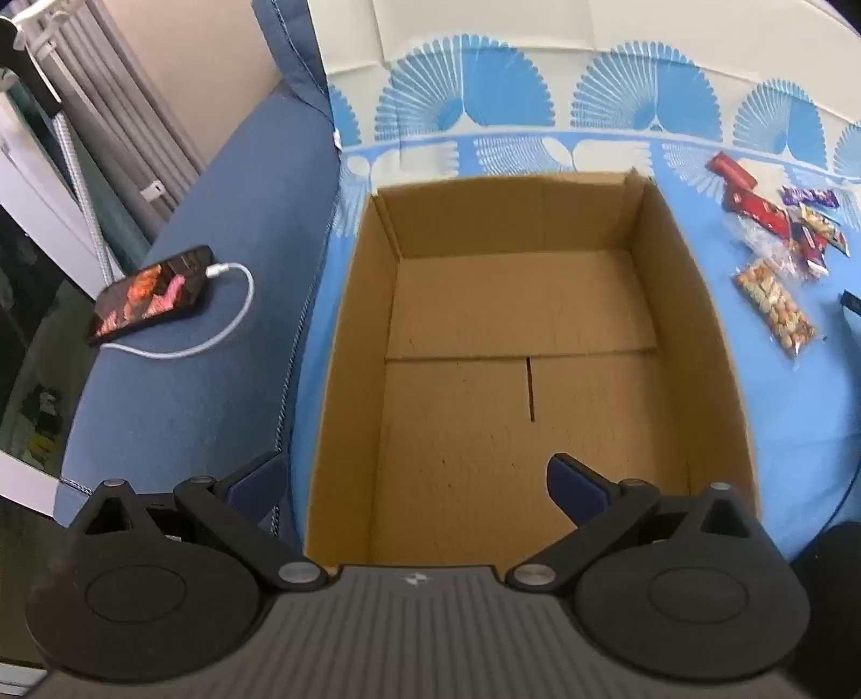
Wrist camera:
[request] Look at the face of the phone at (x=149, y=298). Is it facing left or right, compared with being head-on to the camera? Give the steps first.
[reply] Normal (right, down, forward): (-0.11, -0.51, -0.86)
Result: left
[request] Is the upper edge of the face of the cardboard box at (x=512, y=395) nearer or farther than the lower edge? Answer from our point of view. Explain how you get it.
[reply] Normal (right, down, forward): (-0.17, -0.50, -0.85)
Result: farther
